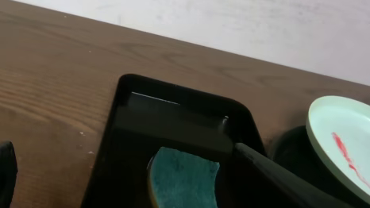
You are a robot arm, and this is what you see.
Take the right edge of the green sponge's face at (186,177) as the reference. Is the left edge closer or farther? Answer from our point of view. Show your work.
Normal (right, down, forward): (0.34, -0.65, -0.67)
Result: Closer.
